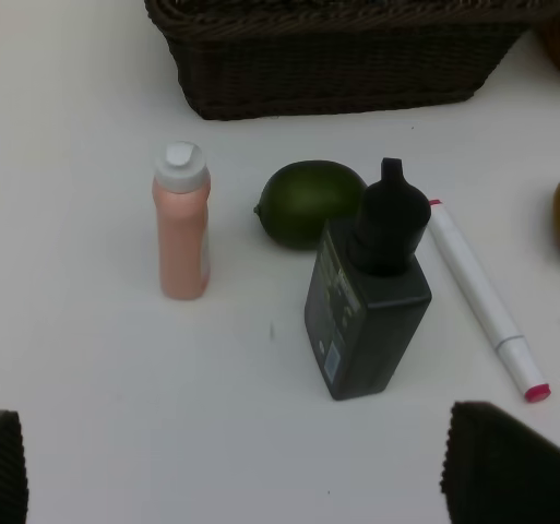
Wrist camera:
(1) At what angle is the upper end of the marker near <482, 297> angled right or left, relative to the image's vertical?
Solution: 31° left
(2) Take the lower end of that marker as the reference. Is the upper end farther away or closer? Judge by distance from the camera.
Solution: farther away
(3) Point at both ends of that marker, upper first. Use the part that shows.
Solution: <427, 203> and <542, 399>
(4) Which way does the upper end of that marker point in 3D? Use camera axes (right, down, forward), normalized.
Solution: [-0.29, -0.78, 0.56]
